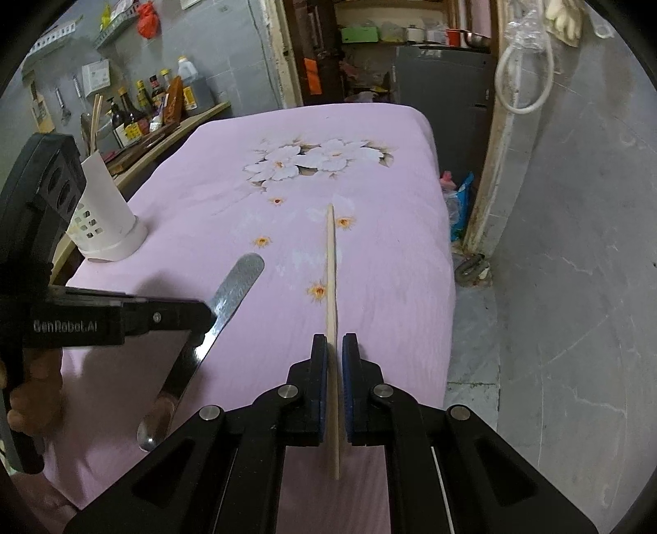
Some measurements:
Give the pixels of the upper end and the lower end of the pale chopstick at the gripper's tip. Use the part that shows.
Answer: [330, 203] and [334, 479]
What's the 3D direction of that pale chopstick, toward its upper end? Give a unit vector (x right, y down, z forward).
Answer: (0.00, -0.76, 0.65)
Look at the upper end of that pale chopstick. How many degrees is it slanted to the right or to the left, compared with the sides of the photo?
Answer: 1 deg left
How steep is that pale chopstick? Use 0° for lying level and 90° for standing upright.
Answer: 1 deg
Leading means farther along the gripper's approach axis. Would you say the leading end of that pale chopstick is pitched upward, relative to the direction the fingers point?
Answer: yes
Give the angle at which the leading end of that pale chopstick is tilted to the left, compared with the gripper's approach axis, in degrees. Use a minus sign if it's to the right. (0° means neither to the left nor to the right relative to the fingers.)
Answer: 1
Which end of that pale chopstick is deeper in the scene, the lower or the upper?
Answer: upper
